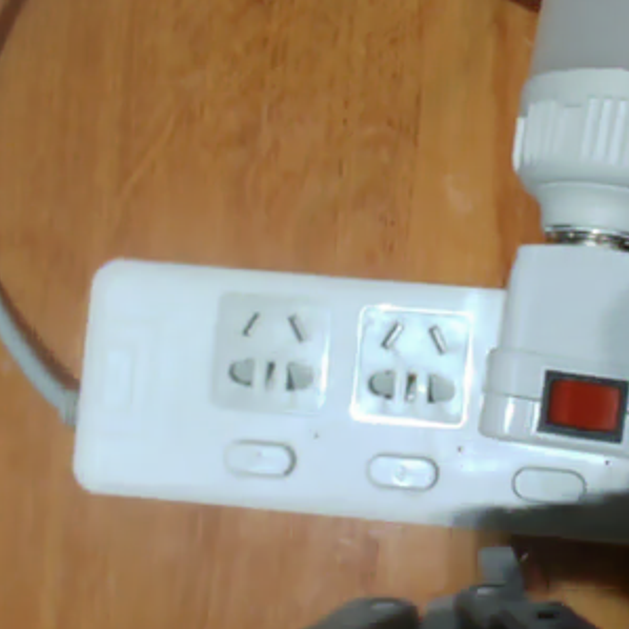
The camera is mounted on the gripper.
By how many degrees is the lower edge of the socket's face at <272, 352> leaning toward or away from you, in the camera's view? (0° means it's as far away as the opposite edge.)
toward by 3°

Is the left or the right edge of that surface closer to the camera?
right

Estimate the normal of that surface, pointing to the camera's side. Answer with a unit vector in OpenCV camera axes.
[-0.20, -0.08, -0.98]

